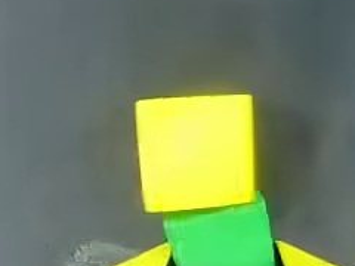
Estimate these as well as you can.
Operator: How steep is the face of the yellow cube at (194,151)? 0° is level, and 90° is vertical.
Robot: 2 deg
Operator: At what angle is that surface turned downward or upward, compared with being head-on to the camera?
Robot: down by 9 deg
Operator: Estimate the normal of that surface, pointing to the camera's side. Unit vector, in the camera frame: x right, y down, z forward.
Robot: (-0.02, 0.11, -0.99)
